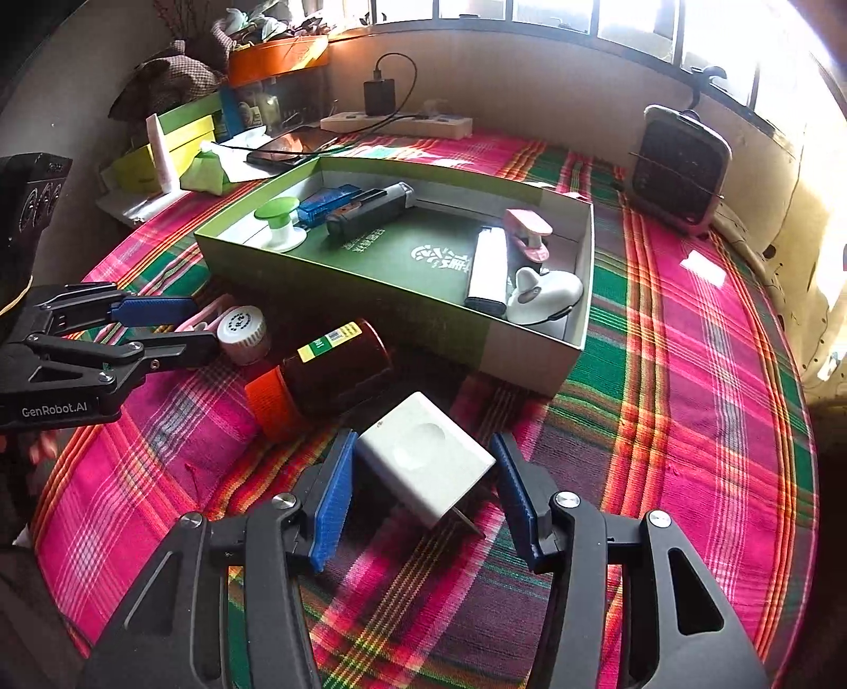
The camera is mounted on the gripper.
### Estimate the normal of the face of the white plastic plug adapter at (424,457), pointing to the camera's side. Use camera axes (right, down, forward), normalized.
x=0.00, y=-0.61, z=-0.79

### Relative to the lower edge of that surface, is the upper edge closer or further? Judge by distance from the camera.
Further

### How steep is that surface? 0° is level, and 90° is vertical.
2 degrees

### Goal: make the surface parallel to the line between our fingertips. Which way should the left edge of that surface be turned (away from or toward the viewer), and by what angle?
Turn it toward the viewer by 1 degree

